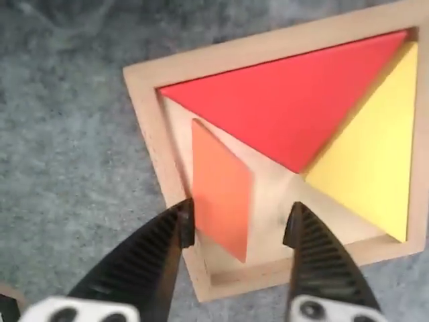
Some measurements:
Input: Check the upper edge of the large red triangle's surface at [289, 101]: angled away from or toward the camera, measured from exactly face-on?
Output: toward
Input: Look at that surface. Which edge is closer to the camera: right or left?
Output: left
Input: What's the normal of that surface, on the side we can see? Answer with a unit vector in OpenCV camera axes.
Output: (0.12, 0.39, -0.91)
